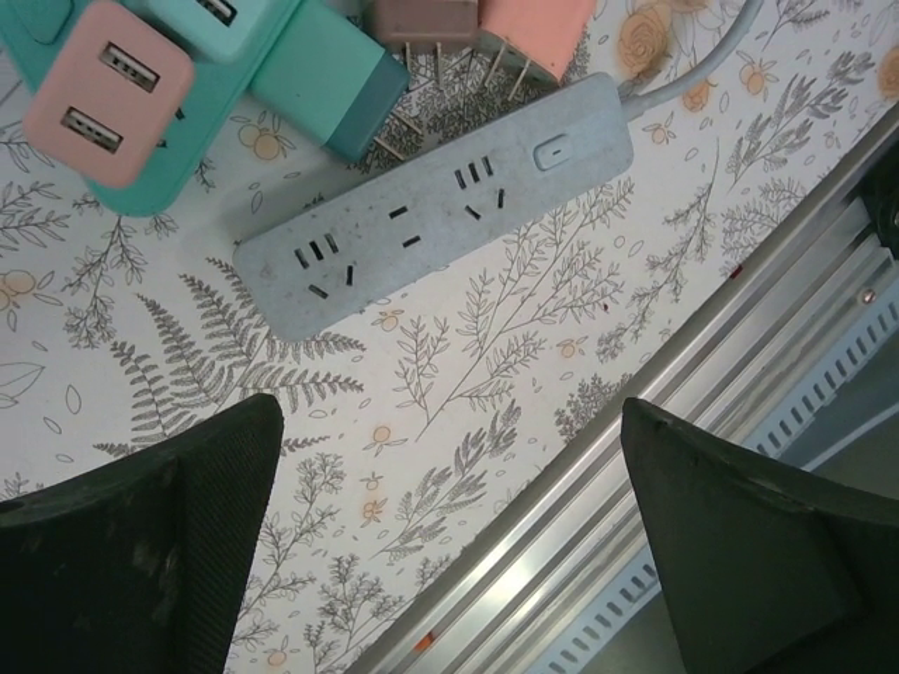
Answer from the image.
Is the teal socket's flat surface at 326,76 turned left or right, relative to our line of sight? Right
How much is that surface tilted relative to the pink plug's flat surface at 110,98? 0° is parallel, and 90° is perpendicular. 5 degrees
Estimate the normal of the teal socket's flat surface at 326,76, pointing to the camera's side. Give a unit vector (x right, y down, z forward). x=0.46, y=0.41, z=-0.79
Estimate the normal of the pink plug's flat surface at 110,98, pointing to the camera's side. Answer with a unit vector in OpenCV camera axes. x=0.41, y=0.34, z=-0.84
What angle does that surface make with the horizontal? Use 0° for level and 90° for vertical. 7 degrees
